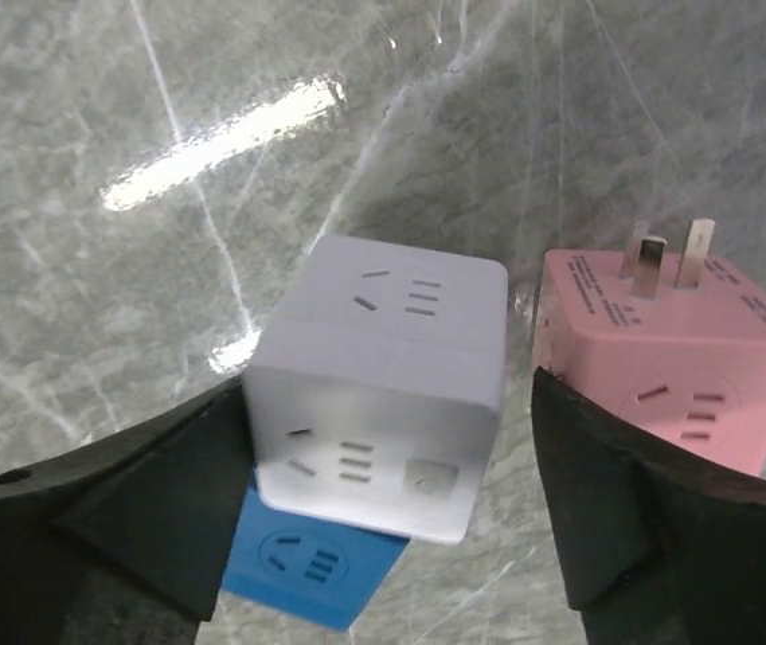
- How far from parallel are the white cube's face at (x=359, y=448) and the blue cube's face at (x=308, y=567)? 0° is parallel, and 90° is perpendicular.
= 7°
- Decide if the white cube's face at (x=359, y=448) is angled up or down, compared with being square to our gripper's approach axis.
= up
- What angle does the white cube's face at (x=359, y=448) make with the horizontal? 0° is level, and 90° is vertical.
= 8°
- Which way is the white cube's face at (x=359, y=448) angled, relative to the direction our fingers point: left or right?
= left
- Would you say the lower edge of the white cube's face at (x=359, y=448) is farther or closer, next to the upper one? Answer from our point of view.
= farther
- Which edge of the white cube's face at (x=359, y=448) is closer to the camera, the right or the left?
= the right edge
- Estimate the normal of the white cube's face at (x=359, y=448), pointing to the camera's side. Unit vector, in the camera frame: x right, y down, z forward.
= [-0.22, 0.56, -0.80]
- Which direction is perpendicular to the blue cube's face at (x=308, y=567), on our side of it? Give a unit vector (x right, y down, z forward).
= [-0.13, 0.49, -0.86]
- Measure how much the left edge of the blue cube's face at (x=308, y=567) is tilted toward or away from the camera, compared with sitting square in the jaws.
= away from the camera by 4°
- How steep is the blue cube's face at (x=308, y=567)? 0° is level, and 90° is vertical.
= 1°
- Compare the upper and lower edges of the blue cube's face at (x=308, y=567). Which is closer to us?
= the upper edge
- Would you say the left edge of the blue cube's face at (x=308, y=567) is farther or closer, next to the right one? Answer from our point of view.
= farther
